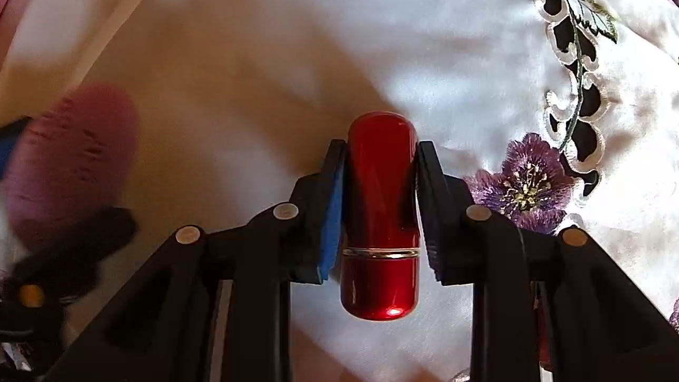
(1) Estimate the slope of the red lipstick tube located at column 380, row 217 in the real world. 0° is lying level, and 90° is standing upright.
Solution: 2°
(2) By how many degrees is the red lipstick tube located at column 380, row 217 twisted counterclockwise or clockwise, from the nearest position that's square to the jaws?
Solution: 0°
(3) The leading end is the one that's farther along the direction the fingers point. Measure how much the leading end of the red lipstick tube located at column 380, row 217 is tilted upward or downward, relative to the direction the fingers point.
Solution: 48° up
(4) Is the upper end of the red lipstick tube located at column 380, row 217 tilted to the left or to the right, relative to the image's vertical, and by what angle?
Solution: 0°
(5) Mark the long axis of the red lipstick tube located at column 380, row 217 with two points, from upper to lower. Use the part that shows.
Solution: column 380, row 112 and column 380, row 320
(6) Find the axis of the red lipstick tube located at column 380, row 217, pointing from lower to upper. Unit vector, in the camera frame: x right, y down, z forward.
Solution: (0.03, -1.00, 0.08)
